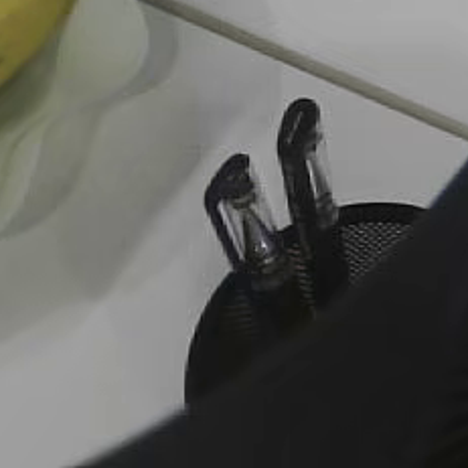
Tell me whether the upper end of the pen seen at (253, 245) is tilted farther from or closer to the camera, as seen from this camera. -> Closer.
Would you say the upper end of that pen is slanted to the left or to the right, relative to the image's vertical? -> Left.
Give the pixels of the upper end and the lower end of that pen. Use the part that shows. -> (217, 162) and (290, 330)
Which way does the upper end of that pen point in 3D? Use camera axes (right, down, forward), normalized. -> x=-0.33, y=-0.70, z=-0.64
